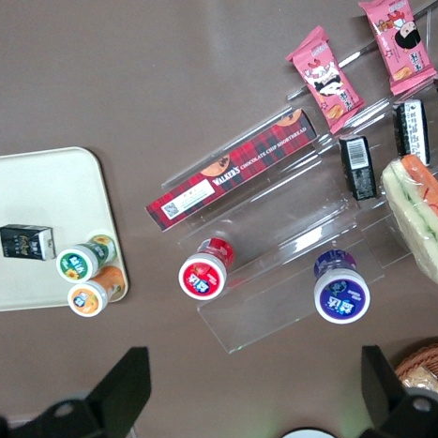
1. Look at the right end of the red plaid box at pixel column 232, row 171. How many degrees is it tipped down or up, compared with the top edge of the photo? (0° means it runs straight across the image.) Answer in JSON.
{"direction": "up", "degrees": 32}
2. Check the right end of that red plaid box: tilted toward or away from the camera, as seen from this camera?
toward
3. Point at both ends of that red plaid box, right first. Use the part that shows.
column 310, row 123 and column 153, row 219
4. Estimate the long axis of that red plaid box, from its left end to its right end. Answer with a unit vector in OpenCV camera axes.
[0.82, -0.49, -0.30]
